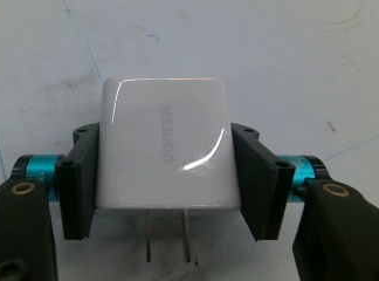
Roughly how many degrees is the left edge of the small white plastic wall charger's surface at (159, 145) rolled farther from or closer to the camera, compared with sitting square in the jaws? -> farther by 2°
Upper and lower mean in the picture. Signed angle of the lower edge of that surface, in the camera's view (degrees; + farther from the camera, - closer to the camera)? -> -22
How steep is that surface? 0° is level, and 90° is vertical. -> 2°
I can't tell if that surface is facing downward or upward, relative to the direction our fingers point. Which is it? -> up
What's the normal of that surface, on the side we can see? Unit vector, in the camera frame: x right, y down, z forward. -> (0.14, -0.40, -0.90)
